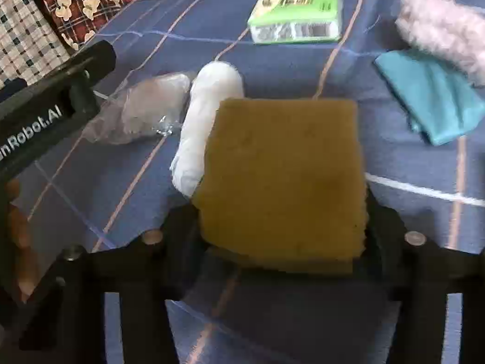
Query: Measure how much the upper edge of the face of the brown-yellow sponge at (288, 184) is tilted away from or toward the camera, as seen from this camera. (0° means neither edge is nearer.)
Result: 23° away from the camera
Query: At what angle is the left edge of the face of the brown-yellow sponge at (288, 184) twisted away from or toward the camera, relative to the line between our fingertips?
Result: 7° away from the camera
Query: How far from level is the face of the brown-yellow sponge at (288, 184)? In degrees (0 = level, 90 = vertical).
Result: 6°
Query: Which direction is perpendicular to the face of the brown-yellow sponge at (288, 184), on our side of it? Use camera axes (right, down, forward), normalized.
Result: x=-0.23, y=-0.41, z=-0.88
